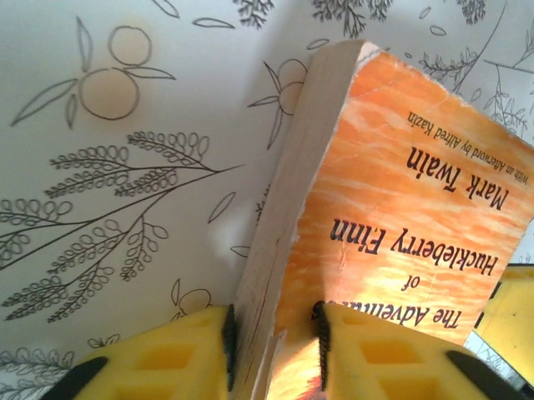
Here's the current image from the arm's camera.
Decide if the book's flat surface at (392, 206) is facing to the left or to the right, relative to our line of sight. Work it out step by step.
Normal (right, down, forward): x=0.40, y=0.32, z=-0.86
Result: to the right
